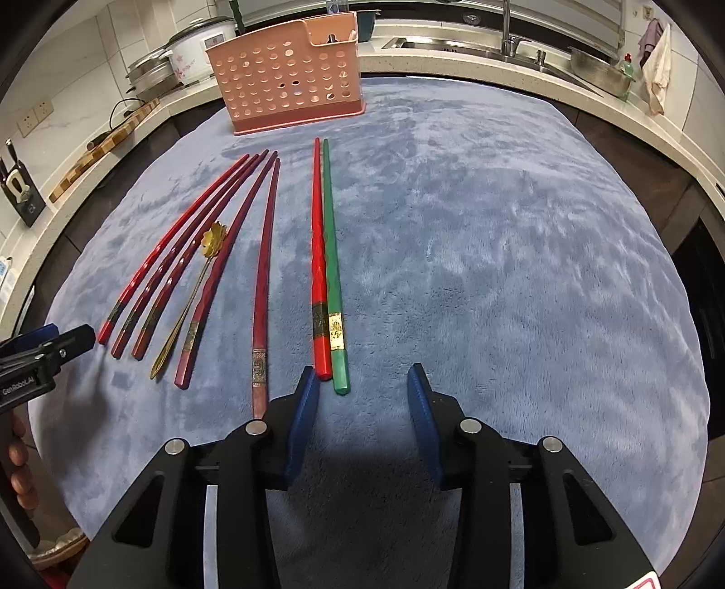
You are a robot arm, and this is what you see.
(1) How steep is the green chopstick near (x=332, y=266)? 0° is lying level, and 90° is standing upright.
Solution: 1 degree.
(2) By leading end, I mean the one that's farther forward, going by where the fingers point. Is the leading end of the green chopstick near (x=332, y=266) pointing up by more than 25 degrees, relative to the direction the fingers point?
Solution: Yes.
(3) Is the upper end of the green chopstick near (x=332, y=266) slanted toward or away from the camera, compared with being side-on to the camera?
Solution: Away from the camera.
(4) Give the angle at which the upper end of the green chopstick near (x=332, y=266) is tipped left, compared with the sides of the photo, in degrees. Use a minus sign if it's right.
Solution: 4
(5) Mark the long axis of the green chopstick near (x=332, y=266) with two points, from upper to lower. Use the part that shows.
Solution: (x=325, y=139) and (x=342, y=394)
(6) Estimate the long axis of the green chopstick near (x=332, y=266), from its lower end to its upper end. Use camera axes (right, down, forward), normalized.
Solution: (-0.12, -0.82, 0.57)
